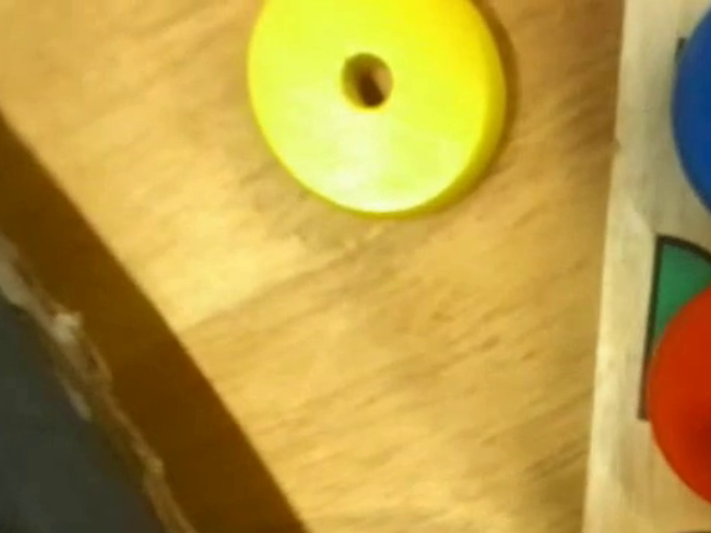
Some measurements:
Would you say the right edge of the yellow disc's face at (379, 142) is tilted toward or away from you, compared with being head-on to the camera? Toward
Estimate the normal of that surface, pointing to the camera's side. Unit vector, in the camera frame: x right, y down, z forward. (-0.30, 0.04, -0.95)
